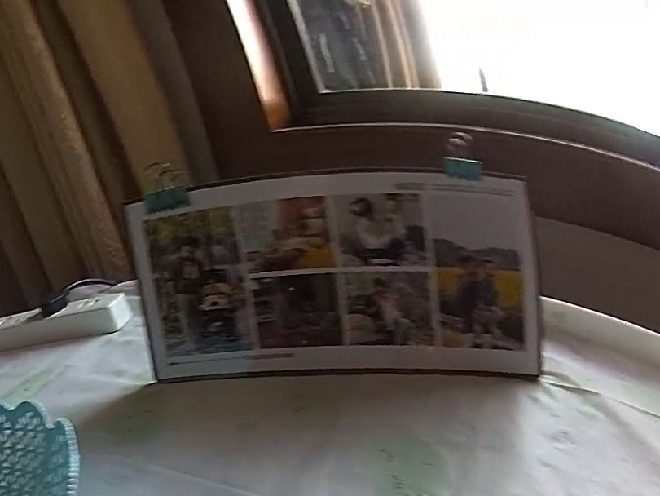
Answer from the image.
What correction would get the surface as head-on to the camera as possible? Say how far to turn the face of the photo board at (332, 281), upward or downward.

0 deg

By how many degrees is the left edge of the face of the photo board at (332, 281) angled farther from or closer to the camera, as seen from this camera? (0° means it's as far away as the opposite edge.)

1 deg farther from the camera

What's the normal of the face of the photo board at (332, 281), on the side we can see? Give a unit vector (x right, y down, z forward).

[-0.02, -0.06, -1.00]

